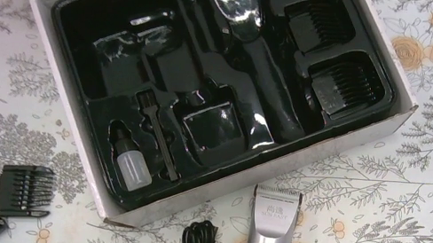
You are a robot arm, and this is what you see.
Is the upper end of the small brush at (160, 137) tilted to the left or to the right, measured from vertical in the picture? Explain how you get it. Ends: upper (144, 91); lower (175, 180)
Result: Left
